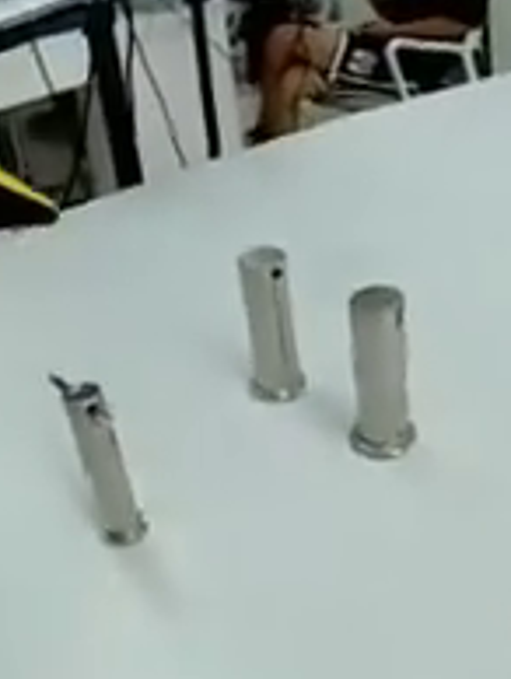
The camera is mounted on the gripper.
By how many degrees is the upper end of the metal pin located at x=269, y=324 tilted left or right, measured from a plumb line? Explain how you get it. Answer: Ends: upper x=259, y=247; lower x=279, y=401
Axis, lower to upper (right, down, forward): x=-0.12, y=-0.86, z=-0.49
Up: x=-0.13, y=-0.86, z=-0.49
Result: 0°.
